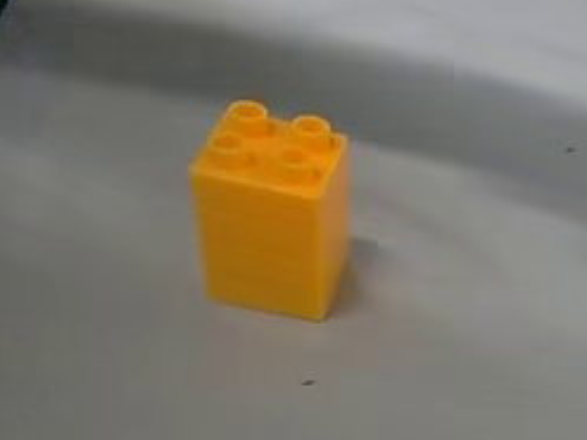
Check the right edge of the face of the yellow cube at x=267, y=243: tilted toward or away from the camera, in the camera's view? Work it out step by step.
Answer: Normal (right, down, forward): [-0.22, 0.53, -0.82]
Result: toward
